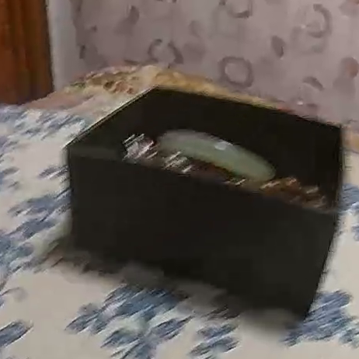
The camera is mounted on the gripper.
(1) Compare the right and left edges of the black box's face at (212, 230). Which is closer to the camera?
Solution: the right edge
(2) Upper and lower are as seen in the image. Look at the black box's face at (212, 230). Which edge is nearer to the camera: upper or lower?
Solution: the upper edge
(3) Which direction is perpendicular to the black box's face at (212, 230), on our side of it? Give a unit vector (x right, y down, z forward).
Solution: [-0.32, 0.41, -0.85]
